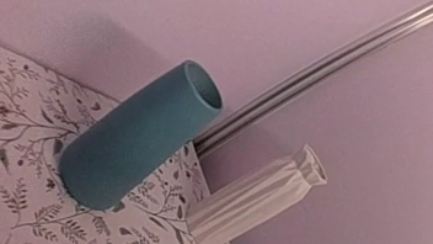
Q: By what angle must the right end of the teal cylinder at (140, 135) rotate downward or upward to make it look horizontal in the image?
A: Turn it down by 39 degrees
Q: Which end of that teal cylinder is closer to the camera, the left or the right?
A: Right
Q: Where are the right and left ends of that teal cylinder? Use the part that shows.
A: (213, 81) and (71, 195)
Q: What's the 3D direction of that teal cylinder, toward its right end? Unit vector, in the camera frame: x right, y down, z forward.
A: [0.79, -0.54, -0.30]
